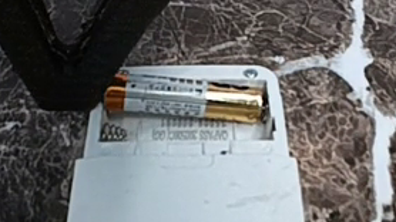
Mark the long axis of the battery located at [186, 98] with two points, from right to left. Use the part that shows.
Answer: [267, 107] and [105, 92]
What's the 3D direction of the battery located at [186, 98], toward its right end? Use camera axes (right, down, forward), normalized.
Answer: [0.99, 0.09, -0.05]
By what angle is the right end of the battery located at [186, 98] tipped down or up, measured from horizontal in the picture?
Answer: Down by 5 degrees.
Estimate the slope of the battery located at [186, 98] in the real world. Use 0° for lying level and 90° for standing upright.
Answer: 6 degrees.
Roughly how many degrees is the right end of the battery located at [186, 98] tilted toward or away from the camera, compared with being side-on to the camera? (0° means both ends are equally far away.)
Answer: Toward by 4 degrees.
